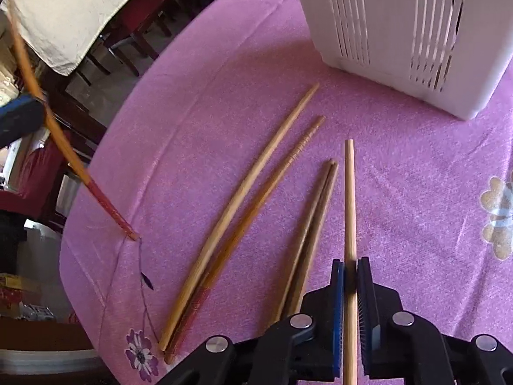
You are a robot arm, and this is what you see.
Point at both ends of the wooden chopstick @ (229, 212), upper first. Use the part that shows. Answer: (318, 83) and (161, 350)
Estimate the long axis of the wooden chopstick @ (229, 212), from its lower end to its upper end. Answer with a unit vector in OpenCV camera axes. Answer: [0.54, -0.84, 0.06]
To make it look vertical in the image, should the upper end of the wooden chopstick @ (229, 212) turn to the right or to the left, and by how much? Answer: turn it to the left by 30°
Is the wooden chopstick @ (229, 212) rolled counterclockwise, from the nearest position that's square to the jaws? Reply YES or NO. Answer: NO
